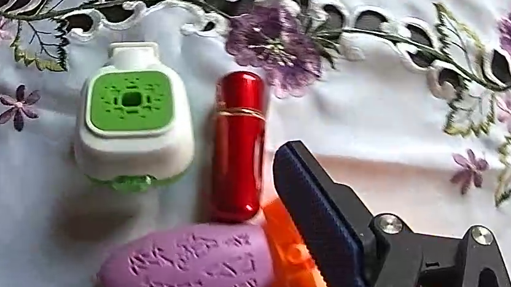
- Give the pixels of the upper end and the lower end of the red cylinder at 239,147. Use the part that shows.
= 241,71 and 234,222
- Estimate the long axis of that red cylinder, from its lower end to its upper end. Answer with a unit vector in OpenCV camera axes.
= x=0.01, y=-0.98, z=0.21
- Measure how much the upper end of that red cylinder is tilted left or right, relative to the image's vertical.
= right by 3°
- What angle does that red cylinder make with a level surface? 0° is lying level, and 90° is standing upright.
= 4°
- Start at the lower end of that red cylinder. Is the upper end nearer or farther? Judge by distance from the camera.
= farther
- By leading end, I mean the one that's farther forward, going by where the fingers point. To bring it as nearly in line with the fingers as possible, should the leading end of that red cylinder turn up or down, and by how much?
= turn it down by 48°
